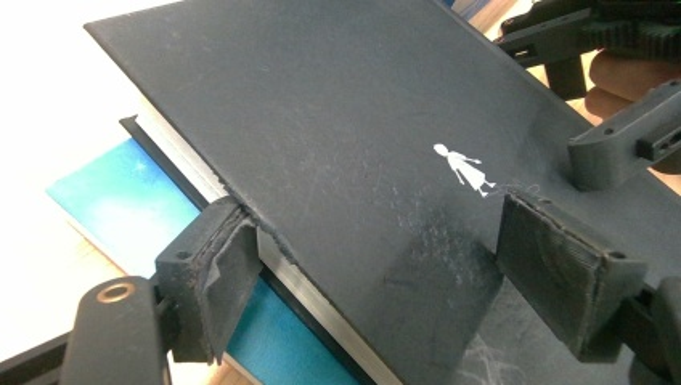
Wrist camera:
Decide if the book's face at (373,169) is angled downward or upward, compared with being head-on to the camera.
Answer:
Up
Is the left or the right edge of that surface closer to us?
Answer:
Left
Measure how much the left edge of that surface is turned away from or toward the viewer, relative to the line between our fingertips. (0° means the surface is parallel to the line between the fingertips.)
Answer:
20 degrees toward
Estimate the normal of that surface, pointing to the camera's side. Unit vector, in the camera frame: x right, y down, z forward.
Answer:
(0.34, -0.46, -0.82)
